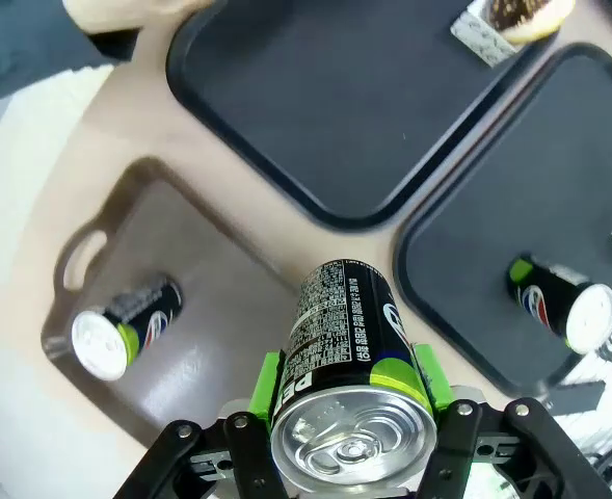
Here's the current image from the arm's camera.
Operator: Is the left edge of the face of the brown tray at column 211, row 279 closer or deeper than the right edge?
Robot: Deeper
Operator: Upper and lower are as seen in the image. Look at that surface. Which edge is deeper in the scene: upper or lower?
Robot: Lower
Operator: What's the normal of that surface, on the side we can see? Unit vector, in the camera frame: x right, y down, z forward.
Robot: x=-0.07, y=0.22, z=-0.97
